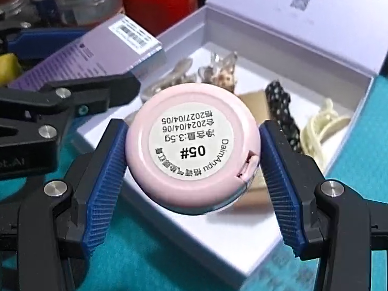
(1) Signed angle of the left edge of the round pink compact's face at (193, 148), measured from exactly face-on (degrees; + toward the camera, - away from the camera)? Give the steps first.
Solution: Normal (right, down, forward): [-0.09, -0.34, -0.94]
Result: -6
